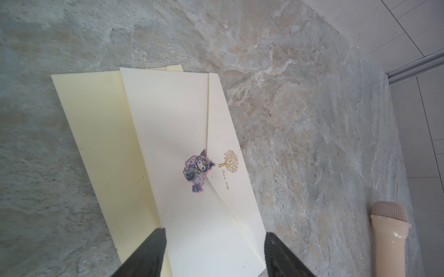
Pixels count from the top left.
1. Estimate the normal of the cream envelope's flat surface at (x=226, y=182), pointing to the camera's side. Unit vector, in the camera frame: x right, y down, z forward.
[0.51, -0.27, -0.82]
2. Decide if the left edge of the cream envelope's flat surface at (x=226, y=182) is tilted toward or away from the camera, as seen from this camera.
Toward.
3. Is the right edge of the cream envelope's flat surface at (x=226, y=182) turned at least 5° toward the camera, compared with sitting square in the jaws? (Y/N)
N
